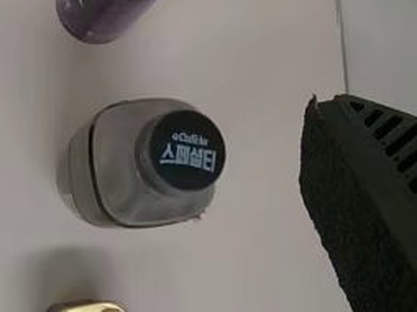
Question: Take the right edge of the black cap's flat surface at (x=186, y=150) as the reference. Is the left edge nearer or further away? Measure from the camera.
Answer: Nearer

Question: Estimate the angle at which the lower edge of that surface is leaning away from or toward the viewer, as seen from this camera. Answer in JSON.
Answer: {"direction": "toward", "degrees": 6}

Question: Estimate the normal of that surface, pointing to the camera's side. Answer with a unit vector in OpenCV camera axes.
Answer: (0.38, -0.09, -0.92)

